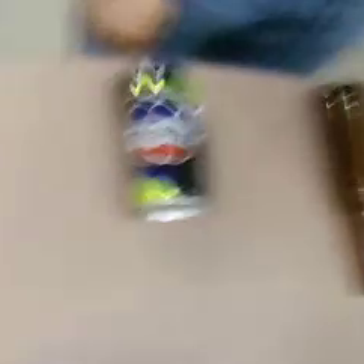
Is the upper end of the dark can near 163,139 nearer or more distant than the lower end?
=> More distant.
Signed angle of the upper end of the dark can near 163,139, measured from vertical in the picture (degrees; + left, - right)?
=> 8
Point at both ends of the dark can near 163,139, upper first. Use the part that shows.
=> 152,58 and 174,219
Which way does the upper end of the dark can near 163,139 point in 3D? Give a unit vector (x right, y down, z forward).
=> (-0.13, -0.94, 0.31)
